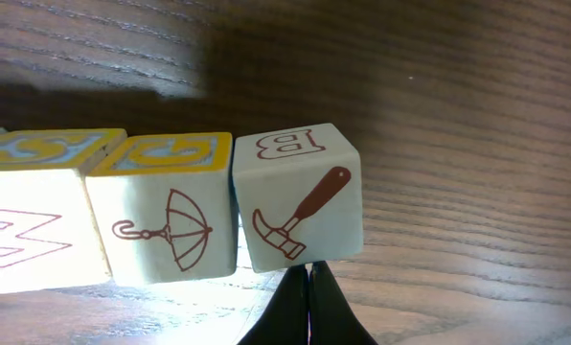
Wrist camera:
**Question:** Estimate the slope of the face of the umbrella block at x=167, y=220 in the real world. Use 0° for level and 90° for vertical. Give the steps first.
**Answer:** Normal (right, down, forward): x=0.09, y=0.38, z=-0.92
Up: x=0.11, y=0.39, z=-0.91
Result: 1 deg

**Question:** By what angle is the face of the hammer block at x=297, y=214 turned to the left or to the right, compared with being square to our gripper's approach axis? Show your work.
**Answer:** Normal (right, down, forward): x=0.08, y=0.41, z=-0.91
Fingers: x=0.06, y=-0.42, z=0.91
Result: 8 deg right

